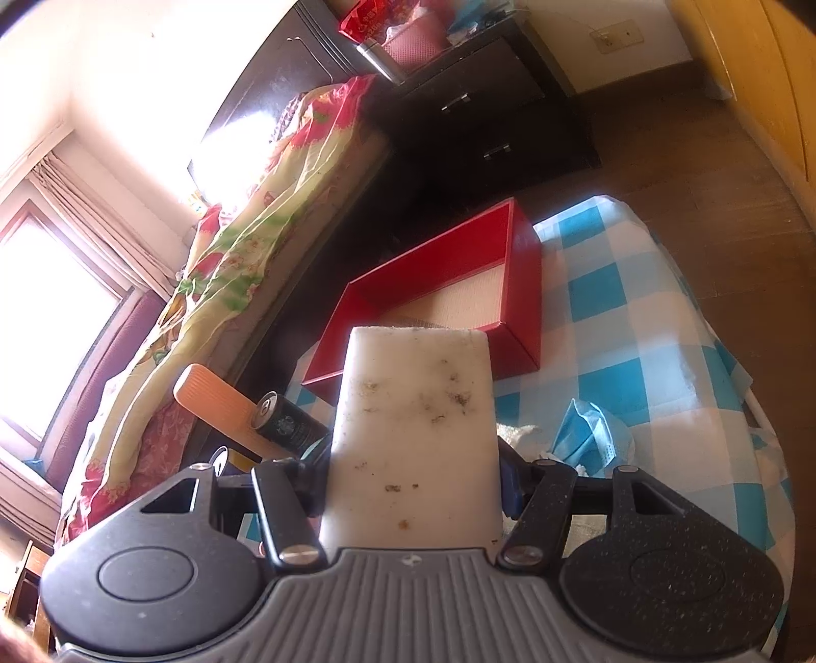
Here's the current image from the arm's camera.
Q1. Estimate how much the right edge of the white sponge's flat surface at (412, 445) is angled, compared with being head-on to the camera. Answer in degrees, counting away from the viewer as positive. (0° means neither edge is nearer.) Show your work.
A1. Normal (right, down, forward): [-0.02, -0.67, -0.74]
Result: 0

